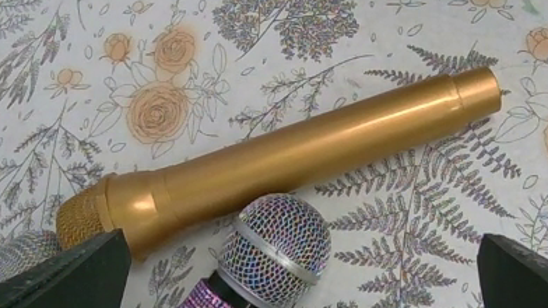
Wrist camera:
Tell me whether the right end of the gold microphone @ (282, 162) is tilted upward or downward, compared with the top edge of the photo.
up
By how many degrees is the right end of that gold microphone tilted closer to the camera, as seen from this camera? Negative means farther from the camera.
4
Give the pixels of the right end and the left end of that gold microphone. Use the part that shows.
(499, 85) and (59, 242)
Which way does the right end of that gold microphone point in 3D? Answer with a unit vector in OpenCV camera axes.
(0.94, -0.34, -0.06)
